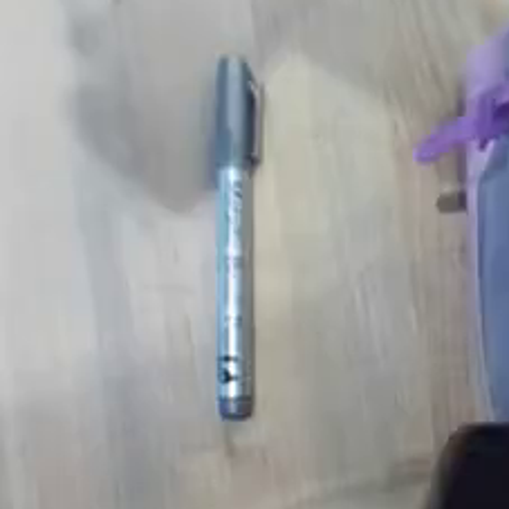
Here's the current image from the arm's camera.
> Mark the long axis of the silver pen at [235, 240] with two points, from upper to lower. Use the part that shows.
[234, 56] and [236, 418]
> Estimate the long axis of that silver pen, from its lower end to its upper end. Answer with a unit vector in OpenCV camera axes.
(0.01, -0.99, 0.16)
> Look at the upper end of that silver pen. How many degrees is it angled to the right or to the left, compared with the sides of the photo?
0°
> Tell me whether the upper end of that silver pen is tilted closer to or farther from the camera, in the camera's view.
Farther from the camera
